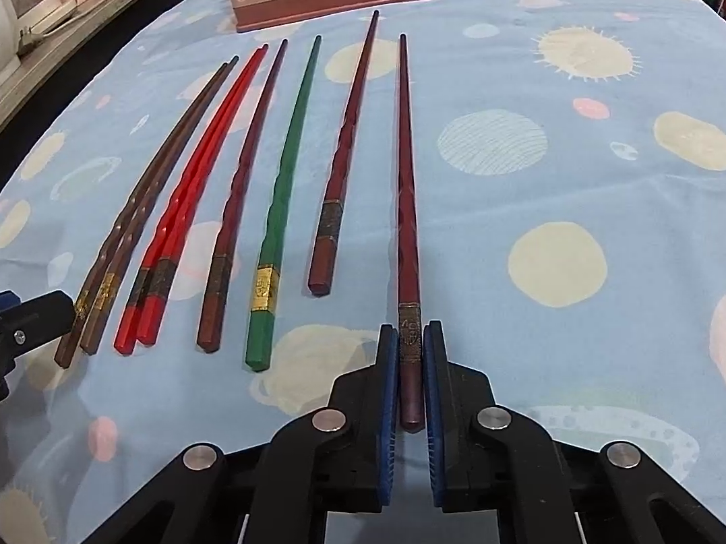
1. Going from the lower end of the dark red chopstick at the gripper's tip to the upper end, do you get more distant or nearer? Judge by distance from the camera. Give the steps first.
Ends: upper (402, 34); lower (413, 431)
Axis, lower to upper (right, down, forward): (0.04, -0.83, 0.56)
Result: More distant
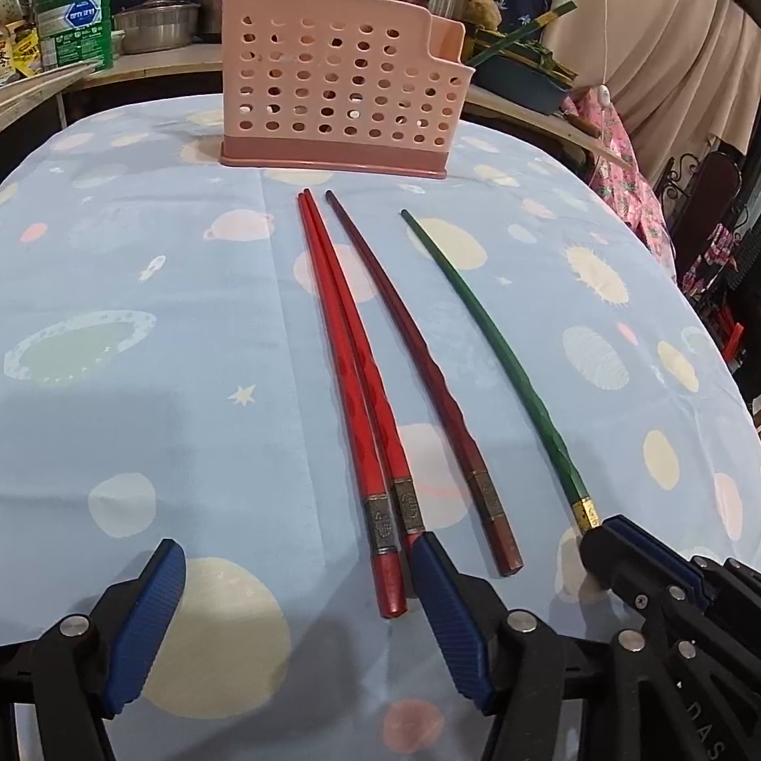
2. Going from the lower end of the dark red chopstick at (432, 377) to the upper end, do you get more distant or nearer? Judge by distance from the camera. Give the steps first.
Ends: upper (327, 191); lower (512, 574)
Axis, lower to upper (right, down, forward): (-0.33, -0.79, 0.52)
Result: More distant
